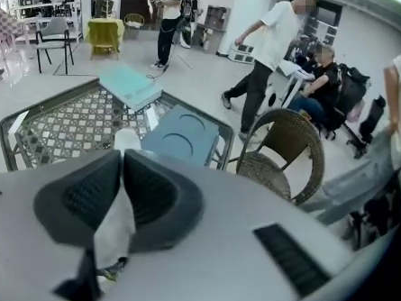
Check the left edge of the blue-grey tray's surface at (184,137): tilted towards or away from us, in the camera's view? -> towards us
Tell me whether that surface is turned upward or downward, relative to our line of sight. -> upward
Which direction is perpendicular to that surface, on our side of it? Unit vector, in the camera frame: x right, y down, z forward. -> [0.43, -0.51, -0.74]
